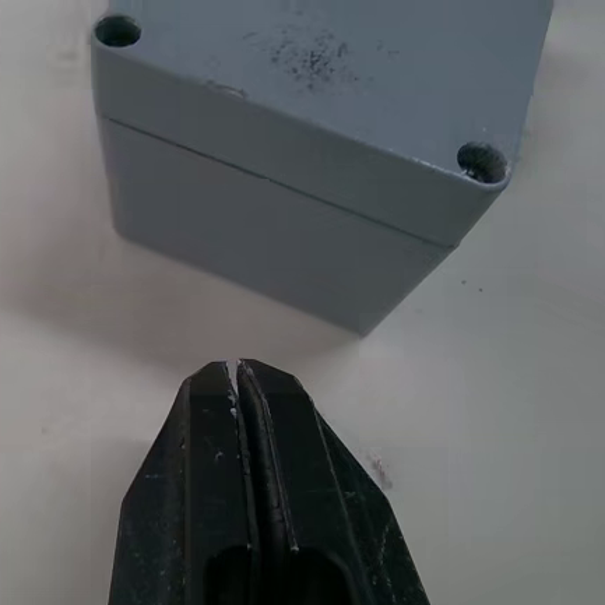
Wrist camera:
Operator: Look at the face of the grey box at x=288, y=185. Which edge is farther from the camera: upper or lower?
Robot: lower
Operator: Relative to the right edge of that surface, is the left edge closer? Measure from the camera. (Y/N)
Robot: N
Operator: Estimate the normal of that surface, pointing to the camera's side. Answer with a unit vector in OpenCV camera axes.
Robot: [-0.26, 0.81, -0.53]
